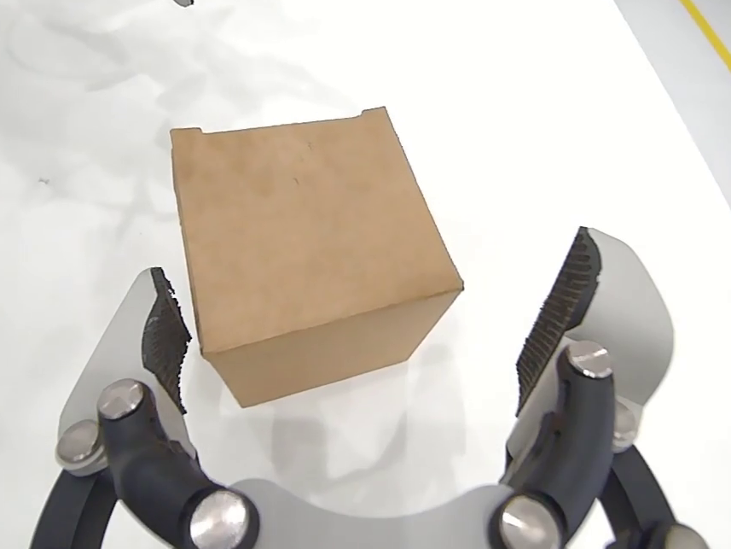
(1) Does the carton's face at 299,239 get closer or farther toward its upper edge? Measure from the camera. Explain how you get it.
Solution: Normal (right, down, forward): x=0.11, y=-0.42, z=-0.90
Result: Farther
